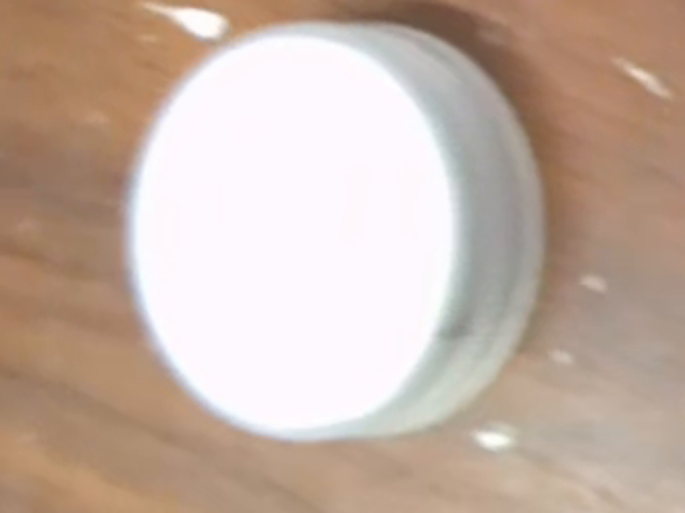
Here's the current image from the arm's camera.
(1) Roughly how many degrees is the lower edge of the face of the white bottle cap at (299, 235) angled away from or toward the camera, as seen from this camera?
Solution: Toward the camera by 2 deg.
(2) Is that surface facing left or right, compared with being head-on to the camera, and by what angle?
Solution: Left by 36 deg.
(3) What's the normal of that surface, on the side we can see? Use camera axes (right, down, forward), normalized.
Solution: (-0.57, -0.01, -0.82)
